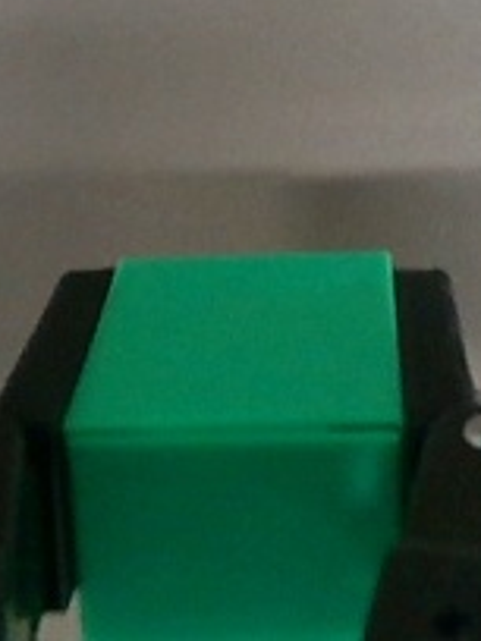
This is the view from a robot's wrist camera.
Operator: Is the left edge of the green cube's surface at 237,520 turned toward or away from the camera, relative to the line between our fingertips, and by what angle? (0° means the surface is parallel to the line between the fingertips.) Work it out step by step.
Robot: Normal (right, down, forward): (-0.09, 0.55, -0.83)
Line between the fingertips: (1.00, 0.00, -0.07)
Result: 2° away from the camera.
